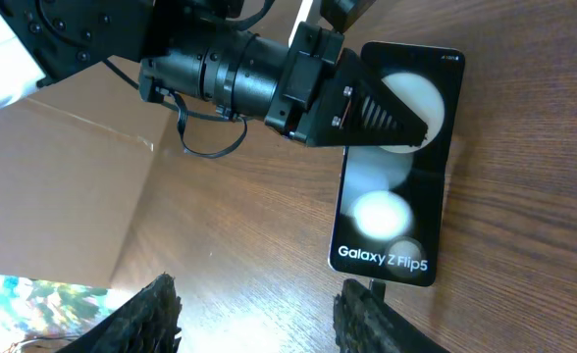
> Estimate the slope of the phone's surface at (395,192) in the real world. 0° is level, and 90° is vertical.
42°
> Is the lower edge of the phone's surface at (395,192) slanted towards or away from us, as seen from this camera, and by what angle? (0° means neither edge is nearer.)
2° towards
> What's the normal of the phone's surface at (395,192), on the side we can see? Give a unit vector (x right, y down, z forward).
(-0.16, -0.07, -0.98)
